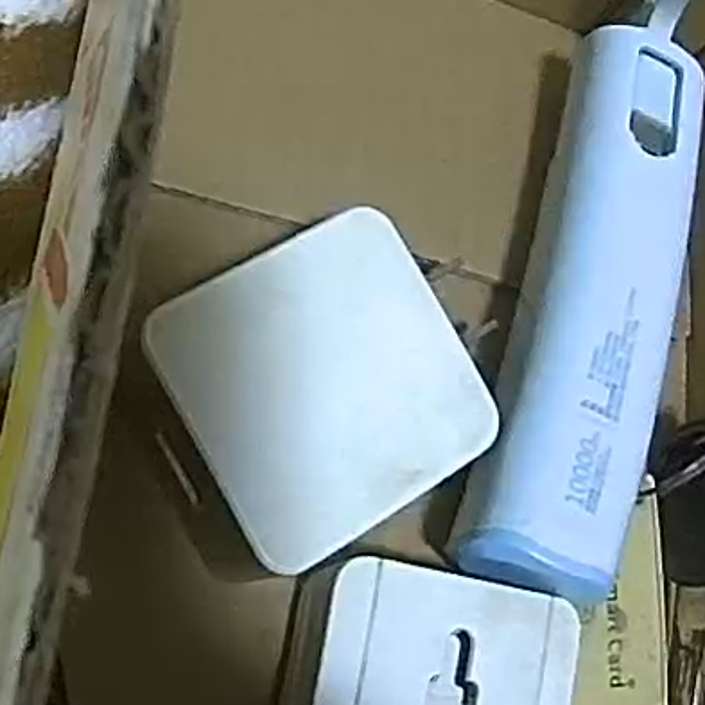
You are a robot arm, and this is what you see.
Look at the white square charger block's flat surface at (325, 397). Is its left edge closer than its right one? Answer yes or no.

Yes.

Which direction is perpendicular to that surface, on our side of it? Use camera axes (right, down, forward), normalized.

[0.38, -0.28, -0.88]

